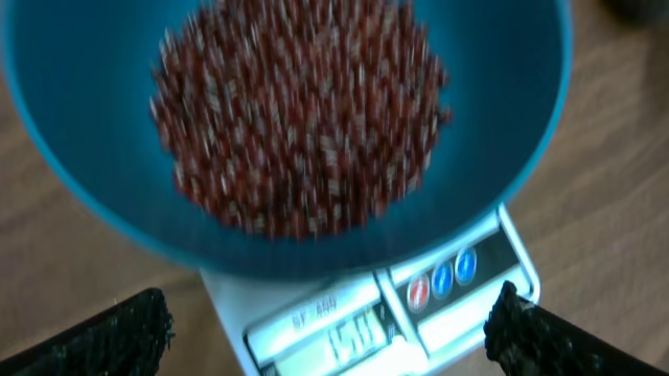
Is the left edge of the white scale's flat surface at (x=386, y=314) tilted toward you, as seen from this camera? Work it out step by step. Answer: Normal (right, down, forward): x=0.13, y=-0.11, z=-0.99
Result: yes
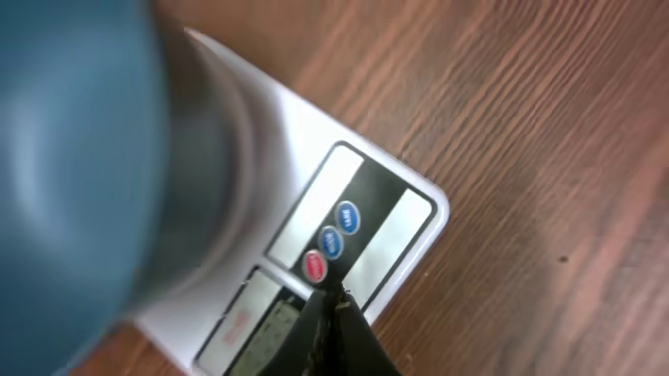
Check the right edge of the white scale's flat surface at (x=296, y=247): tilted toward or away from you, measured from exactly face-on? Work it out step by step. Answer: Normal (right, down, forward): x=-0.19, y=0.04, z=-0.98
Result: toward me
